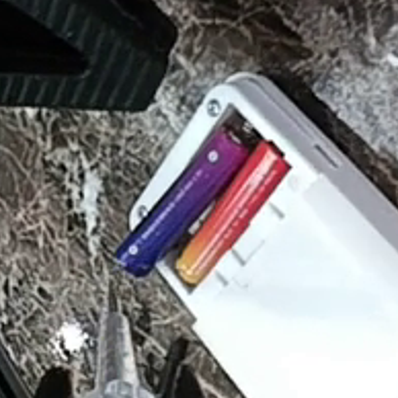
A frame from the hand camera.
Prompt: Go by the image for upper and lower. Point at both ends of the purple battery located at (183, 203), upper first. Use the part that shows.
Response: (239, 137) and (126, 269)

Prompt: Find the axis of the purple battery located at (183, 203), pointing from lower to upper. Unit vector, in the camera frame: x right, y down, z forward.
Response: [0.59, -0.69, -0.42]

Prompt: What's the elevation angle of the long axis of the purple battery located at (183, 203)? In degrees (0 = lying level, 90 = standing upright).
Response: 9 deg

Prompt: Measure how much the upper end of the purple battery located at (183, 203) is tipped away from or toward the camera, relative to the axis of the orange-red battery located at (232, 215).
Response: 5 deg away

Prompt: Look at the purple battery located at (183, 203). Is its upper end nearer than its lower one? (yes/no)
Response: yes

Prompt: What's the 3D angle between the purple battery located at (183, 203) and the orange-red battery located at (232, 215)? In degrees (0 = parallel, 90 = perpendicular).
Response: 7 deg

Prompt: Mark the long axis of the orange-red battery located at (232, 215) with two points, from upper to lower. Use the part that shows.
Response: (279, 150) and (183, 280)

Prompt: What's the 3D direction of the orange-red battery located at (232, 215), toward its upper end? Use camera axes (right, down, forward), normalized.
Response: [0.50, -0.72, -0.49]

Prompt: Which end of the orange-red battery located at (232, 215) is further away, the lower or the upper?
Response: lower

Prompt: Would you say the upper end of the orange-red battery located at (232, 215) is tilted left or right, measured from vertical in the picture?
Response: right

